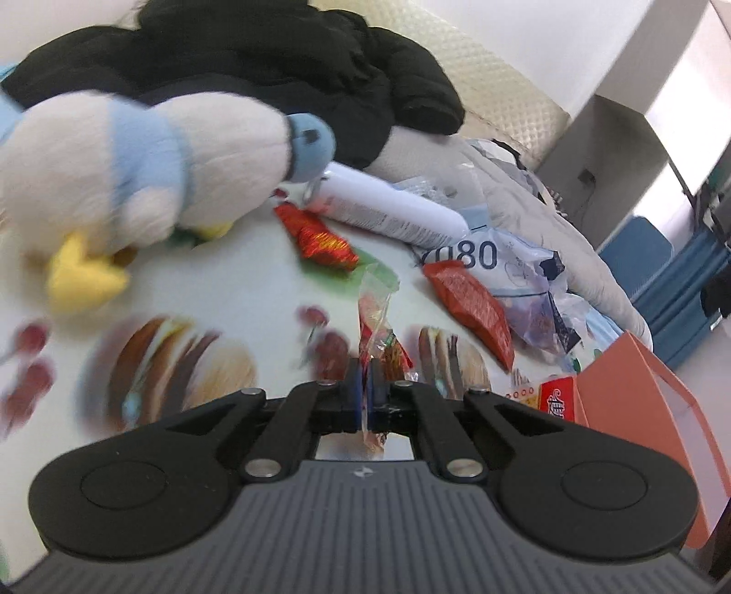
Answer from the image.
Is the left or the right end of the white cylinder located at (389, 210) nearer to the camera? the left end
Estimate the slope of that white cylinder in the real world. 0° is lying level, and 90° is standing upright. 1 degree
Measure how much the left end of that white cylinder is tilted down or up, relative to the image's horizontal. 20 degrees up
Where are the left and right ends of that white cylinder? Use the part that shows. (310, 183) and (466, 240)
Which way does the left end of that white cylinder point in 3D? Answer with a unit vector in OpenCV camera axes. x=-0.88, y=-0.20, z=-0.43
